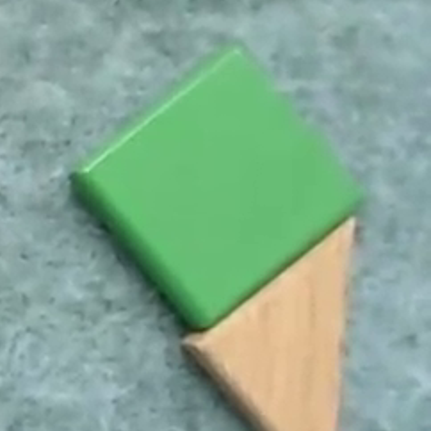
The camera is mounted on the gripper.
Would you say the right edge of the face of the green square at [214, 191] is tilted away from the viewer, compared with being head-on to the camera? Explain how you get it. Normal (right, down, forward): [0.37, -0.06, -0.93]
Result: yes
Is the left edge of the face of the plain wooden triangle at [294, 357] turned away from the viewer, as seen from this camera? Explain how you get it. Normal (right, down, forward): [0.38, -0.06, -0.92]
Result: no
